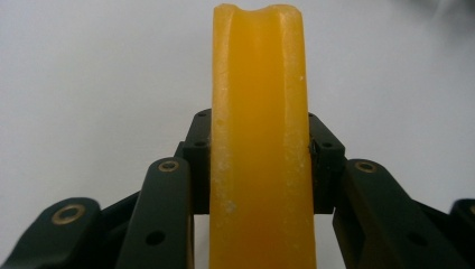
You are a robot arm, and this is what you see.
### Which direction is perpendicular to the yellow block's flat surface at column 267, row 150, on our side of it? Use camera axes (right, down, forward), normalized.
x=0.04, y=-0.20, z=-0.98

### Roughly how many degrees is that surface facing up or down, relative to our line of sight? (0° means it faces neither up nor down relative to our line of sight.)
up by 8 degrees

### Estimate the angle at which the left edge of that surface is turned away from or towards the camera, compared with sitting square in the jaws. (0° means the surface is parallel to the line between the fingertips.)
towards by 2 degrees

